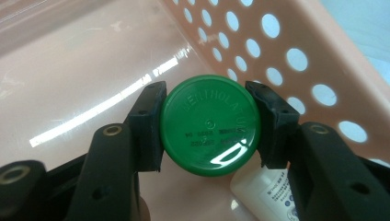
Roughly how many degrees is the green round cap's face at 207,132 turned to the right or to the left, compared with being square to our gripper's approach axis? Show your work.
Normal (right, down, forward): x=-0.04, y=-0.14, z=-0.99
Fingers: x=0.00, y=-0.30, z=0.95
Result: To the left by 3 deg.
